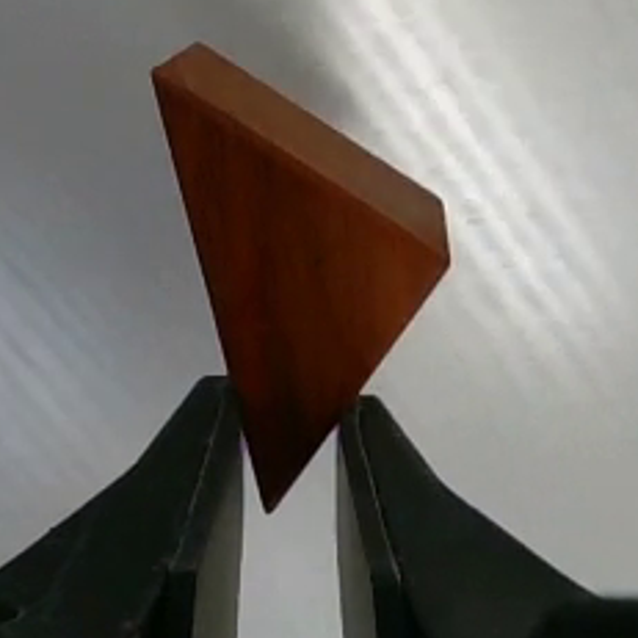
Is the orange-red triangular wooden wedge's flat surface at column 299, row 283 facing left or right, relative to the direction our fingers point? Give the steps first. Normal (right, down, forward): (-0.20, 0.41, -0.89)
Fingers: (-0.02, -0.79, 0.61)
Result: Left
